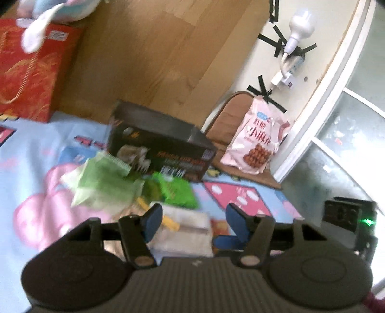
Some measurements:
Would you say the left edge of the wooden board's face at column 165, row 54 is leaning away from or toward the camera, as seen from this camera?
Toward
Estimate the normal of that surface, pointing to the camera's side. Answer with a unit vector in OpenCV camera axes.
(0.29, 0.60, -0.75)
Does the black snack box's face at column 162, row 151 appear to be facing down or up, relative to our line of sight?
Down
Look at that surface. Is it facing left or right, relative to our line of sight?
Right
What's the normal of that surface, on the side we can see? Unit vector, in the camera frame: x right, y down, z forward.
(0.38, 0.53, -0.76)
